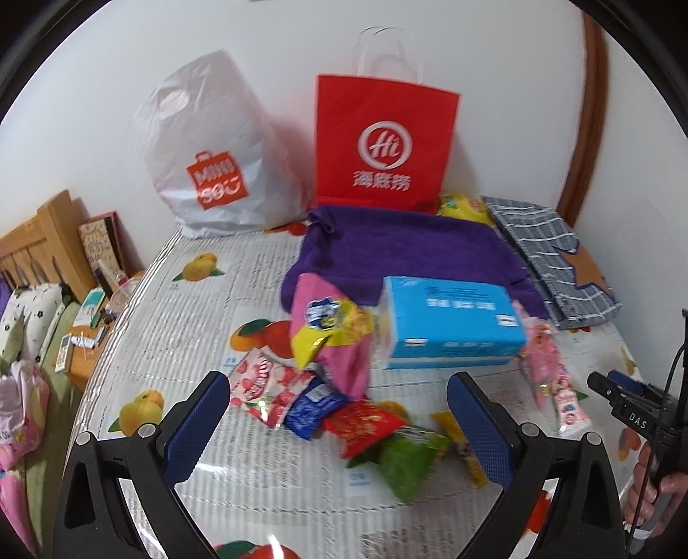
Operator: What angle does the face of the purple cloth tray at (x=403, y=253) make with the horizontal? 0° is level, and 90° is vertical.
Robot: 1°
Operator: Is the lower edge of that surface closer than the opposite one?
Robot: yes
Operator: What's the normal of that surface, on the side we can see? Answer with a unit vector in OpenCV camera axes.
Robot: [0.06, -0.74, -0.66]
